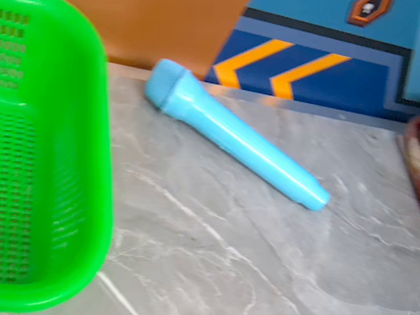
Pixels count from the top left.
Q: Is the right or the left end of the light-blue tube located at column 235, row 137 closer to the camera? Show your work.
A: Ends: right column 324, row 205; left column 151, row 72
Axis, left to right (right, down, forward): [0.79, 0.58, 0.18]
Result: left
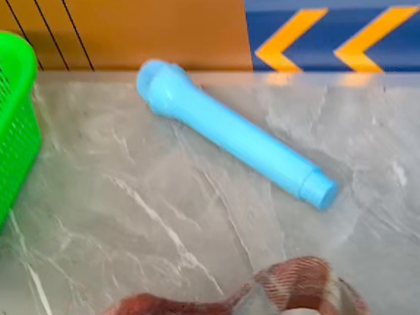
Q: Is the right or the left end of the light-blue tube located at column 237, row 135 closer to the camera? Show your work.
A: Ends: right column 333, row 200; left column 140, row 70
Axis, left to right (right, down, forward): [0.72, 0.48, -0.50]
Result: right
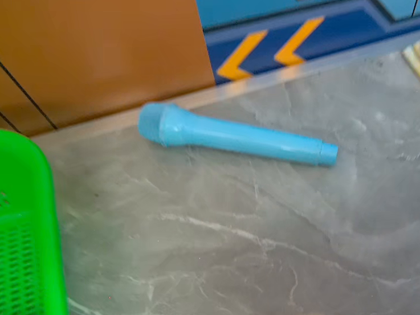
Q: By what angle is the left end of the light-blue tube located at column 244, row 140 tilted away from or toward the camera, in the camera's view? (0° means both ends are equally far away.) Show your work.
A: Ends: left column 138, row 120; right column 337, row 157
Axis, right to left (right, down, forward): [-0.96, -0.17, 0.21]
Result: 8° away
